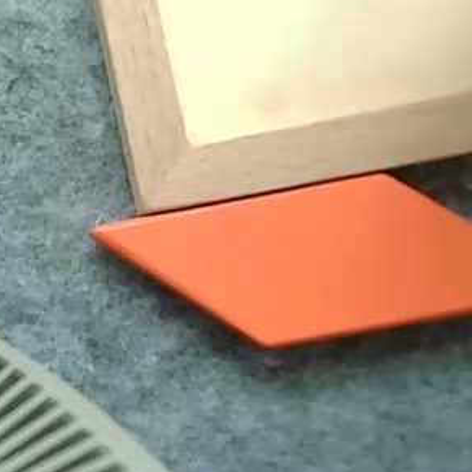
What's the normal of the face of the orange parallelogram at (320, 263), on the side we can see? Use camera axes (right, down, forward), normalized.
x=0.21, y=-0.07, z=-0.98
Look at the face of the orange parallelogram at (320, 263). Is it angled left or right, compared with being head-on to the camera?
Right
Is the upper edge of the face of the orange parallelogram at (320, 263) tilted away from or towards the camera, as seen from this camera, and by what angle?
2° away from the camera
